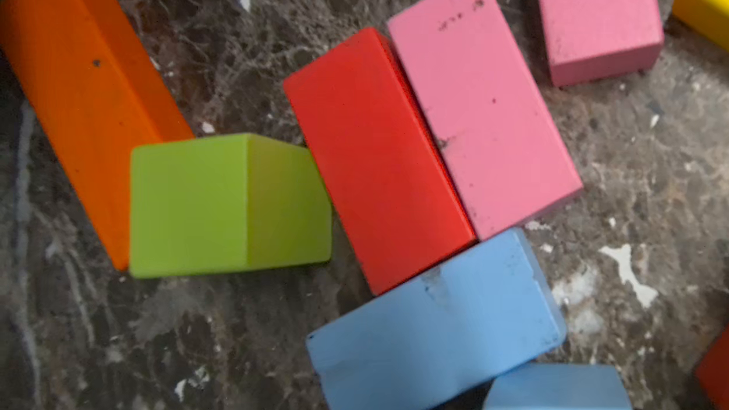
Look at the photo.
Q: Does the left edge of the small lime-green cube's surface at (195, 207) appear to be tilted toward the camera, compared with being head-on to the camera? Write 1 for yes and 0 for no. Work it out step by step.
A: Normal (right, down, forward): (-0.51, -0.07, -0.86)
Result: 0
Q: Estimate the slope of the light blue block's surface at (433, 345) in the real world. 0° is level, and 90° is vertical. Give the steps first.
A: Normal (right, down, forward): (-0.52, -0.08, -0.85)
Up: (-0.52, -0.07, -0.85)
Result: 1 degree
